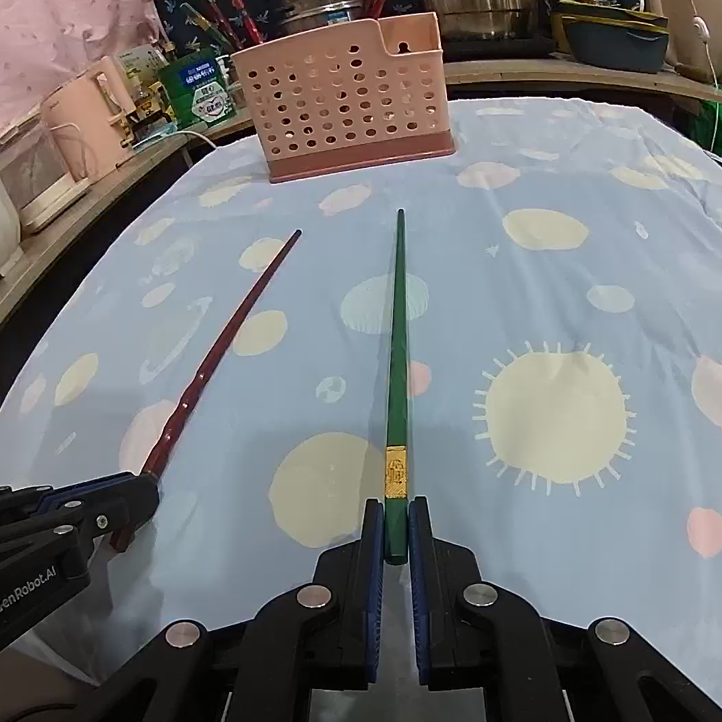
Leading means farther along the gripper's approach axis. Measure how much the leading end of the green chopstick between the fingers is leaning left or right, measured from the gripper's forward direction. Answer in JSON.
{"direction": "right", "degrees": 1}
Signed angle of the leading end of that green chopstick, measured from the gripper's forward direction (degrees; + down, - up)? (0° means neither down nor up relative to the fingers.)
-34
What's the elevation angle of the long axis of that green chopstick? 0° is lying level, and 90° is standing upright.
5°.
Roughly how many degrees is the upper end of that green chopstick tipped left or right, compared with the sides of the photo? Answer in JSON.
{"direction": "right", "degrees": 1}
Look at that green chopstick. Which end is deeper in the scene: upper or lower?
Upper.
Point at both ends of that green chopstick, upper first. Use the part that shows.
[400, 209] and [395, 565]
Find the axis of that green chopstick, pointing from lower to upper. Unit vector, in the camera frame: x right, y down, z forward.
x=0.07, y=-0.67, z=0.74
